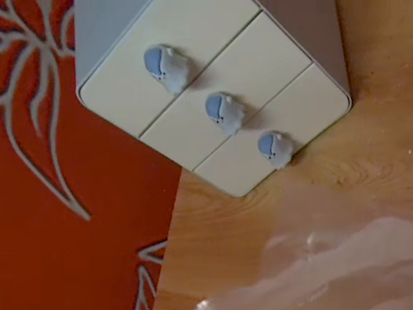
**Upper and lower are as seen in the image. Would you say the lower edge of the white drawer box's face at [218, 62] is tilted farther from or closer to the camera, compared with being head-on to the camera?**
farther

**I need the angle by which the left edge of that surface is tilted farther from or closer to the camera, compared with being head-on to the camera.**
0 degrees

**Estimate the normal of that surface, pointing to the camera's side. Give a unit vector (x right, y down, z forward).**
(0.00, 0.72, -0.69)

